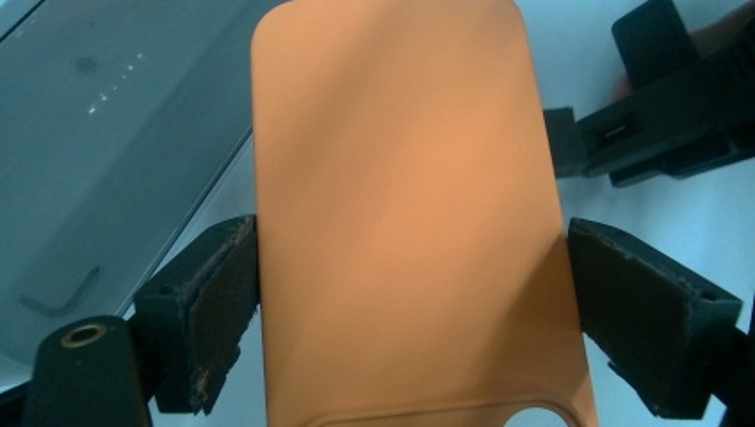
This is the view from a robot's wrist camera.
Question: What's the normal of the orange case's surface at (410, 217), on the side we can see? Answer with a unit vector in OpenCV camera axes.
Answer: x=-0.01, y=-0.18, z=-0.98

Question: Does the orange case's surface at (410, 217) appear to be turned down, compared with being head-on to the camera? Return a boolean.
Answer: False

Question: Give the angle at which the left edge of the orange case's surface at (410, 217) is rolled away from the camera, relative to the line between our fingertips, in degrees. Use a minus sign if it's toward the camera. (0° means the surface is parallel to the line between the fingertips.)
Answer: 0

